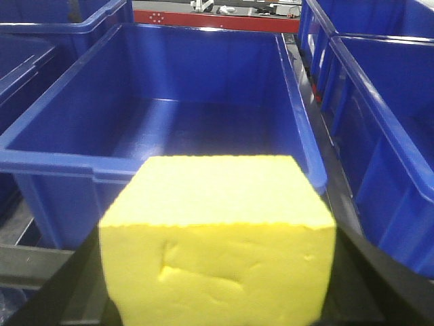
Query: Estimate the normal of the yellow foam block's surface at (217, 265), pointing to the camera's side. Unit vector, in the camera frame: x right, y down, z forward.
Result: [0.04, 0.44, -0.90]
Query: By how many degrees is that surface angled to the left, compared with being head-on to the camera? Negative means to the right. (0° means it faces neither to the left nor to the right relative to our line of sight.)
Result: -3
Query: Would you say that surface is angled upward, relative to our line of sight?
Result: no
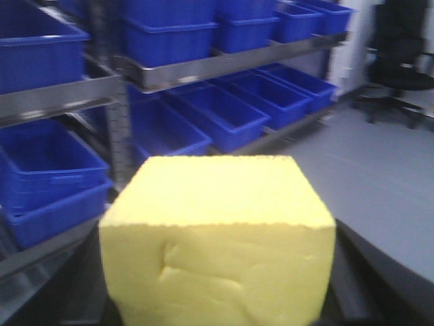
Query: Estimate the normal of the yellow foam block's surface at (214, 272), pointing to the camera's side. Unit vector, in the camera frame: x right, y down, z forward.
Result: [0.02, 0.31, -0.95]
